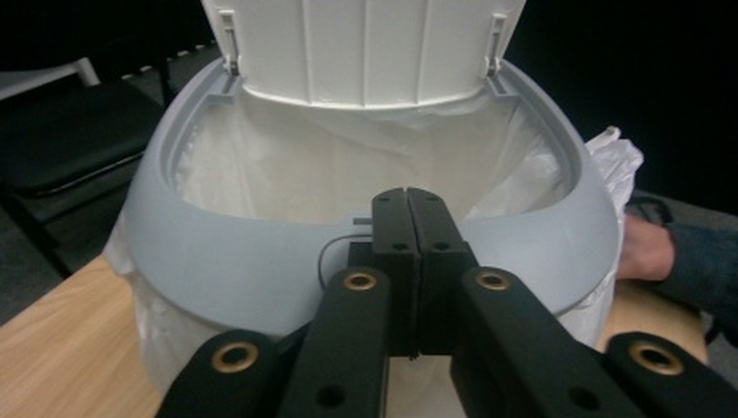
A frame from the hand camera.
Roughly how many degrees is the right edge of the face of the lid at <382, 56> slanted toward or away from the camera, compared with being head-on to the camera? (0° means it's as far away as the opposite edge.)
5° away from the camera
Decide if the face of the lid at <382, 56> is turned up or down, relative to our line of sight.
down
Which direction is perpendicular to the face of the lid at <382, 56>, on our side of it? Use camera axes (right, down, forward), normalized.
(0.05, 0.66, -0.75)
